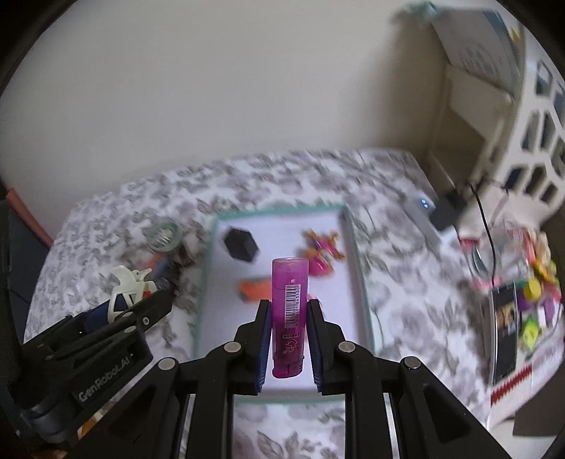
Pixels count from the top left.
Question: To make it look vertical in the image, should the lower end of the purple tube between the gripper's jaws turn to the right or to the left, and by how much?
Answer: turn it right by 1 deg

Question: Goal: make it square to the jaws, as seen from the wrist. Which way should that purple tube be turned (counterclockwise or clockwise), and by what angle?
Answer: 0 deg

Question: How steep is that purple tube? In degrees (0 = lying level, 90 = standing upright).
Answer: 41 deg

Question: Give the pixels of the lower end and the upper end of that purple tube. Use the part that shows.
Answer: (288,378) and (289,257)

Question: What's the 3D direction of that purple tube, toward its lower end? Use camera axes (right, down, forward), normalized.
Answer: (0.00, 1.00, 0.05)

